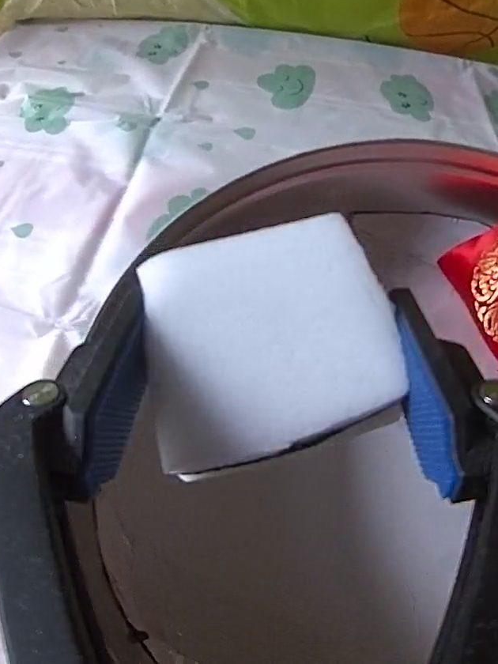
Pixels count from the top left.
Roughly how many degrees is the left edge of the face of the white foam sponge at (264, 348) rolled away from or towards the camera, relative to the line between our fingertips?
Away by 2°.
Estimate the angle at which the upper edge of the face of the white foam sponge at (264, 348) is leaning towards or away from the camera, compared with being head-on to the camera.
Away by 21°.
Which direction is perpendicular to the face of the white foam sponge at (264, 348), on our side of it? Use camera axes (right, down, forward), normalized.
(-0.05, -0.39, -0.92)
